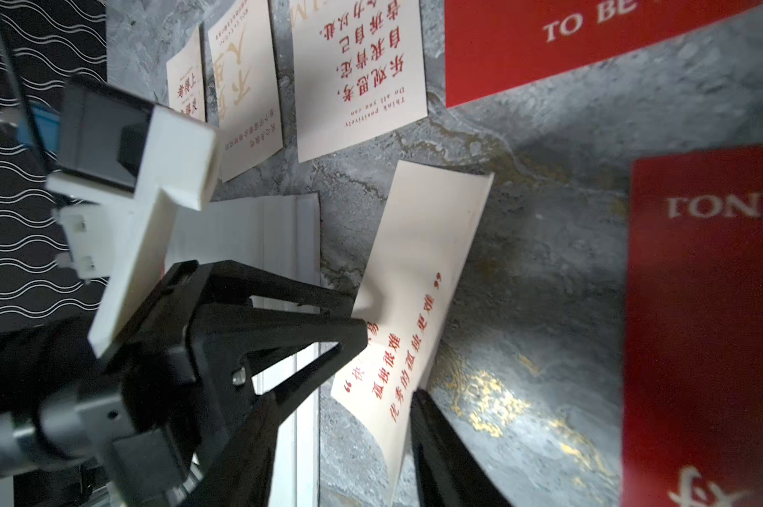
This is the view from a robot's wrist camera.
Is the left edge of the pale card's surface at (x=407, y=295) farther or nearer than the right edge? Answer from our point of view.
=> farther
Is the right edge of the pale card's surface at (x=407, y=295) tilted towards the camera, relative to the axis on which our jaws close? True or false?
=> true
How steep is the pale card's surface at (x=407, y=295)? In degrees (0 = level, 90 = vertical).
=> 1°
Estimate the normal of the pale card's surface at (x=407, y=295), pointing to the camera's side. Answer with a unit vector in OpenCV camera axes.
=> [-0.54, 0.03, -0.84]
